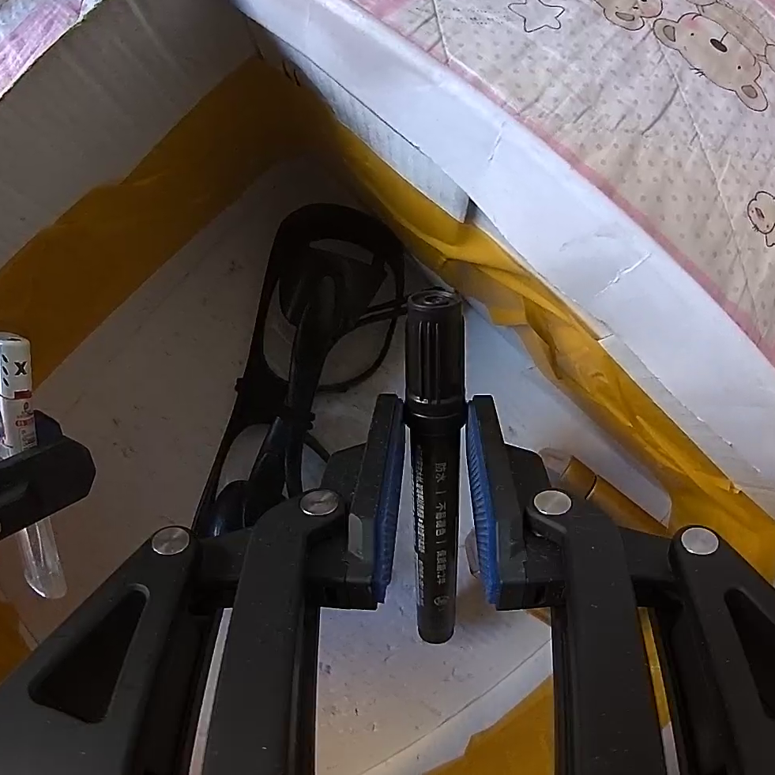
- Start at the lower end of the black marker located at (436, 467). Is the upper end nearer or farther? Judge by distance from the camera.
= nearer
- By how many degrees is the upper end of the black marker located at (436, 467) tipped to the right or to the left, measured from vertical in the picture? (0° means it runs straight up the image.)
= 0 degrees
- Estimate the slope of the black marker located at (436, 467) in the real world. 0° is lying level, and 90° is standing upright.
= 25 degrees
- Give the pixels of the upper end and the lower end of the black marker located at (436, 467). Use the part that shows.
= (434, 289) and (437, 643)
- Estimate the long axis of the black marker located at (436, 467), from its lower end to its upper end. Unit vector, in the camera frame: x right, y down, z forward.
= [-0.04, -0.92, -0.39]
